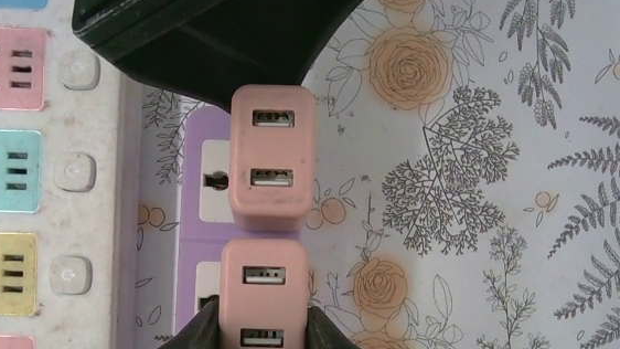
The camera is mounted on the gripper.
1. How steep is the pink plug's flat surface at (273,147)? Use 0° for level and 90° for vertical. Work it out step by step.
Normal (right, down, forward): x=0.09, y=-0.24, z=-0.97
Up: x=0.11, y=-0.20, z=-0.97
Result: 3 deg.
